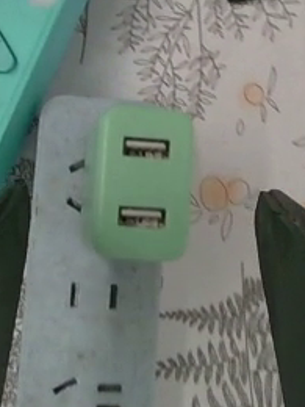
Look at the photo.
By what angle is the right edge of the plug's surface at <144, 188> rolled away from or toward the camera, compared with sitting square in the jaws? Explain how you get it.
Normal (right, down, forward): (0.19, 0.01, -0.98)
Line between the fingertips: (1.00, 0.00, 0.00)
Result: Away from the camera by 11°
